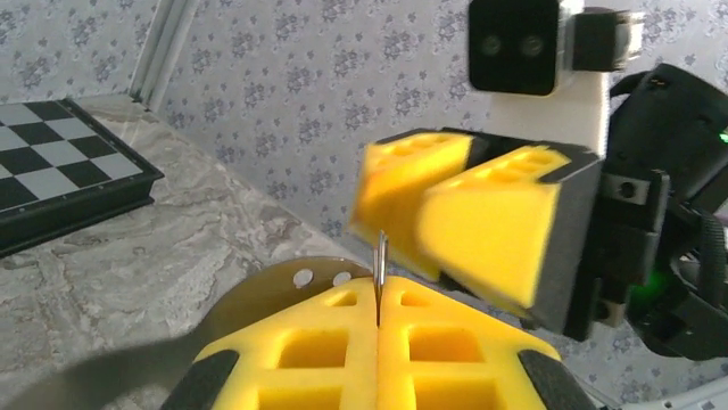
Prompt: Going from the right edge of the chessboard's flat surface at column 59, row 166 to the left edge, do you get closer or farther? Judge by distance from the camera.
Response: closer

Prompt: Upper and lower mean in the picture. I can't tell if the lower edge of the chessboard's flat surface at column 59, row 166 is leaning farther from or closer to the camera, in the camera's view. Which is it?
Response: closer

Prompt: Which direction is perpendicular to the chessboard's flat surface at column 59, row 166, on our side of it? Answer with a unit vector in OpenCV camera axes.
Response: (0.47, -0.77, -0.44)

